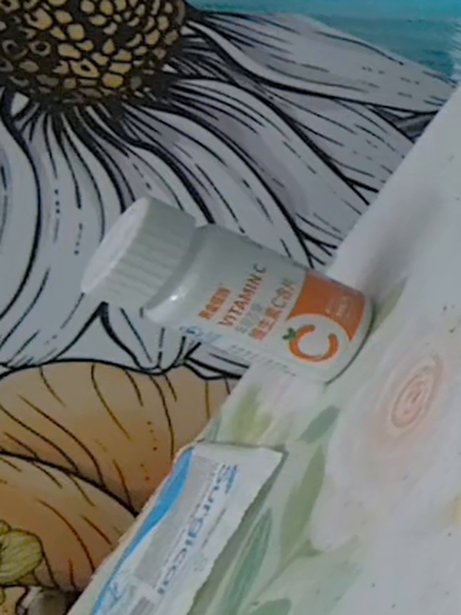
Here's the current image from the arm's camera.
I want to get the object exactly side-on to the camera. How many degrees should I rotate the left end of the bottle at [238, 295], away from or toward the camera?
Turn it away from the camera by 10°
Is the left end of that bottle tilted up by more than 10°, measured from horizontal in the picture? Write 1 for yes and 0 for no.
1
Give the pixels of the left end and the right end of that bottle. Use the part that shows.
[103, 235] and [356, 348]
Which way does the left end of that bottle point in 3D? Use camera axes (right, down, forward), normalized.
x=-0.86, y=-0.47, z=-0.17
